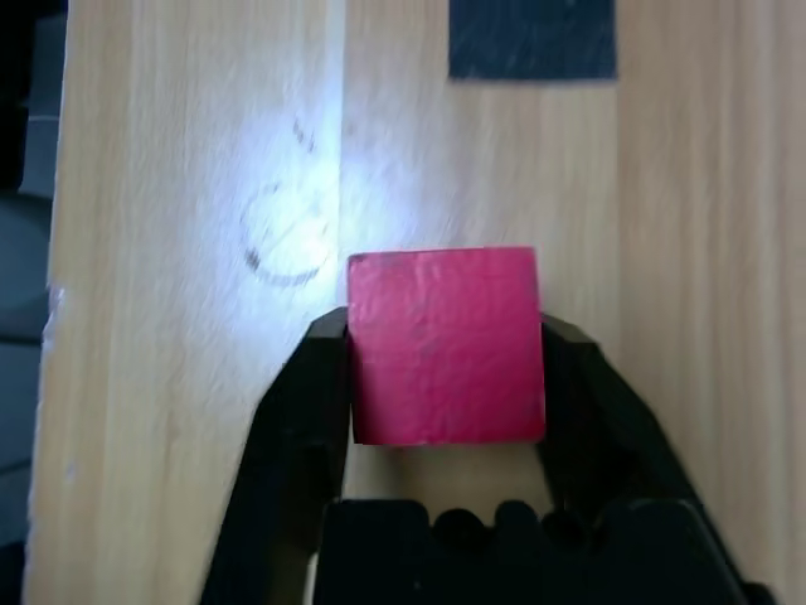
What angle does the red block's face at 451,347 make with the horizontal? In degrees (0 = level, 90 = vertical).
4°
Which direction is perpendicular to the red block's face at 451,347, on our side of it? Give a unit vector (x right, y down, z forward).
(-0.03, -0.09, -1.00)
